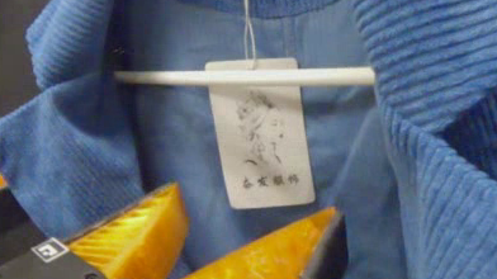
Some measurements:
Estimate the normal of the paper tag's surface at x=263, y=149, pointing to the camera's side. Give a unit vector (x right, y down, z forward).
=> [-0.20, 0.34, -0.92]
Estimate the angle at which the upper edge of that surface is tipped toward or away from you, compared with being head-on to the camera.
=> 22 deg toward me
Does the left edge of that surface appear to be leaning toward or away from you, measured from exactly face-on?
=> away from me
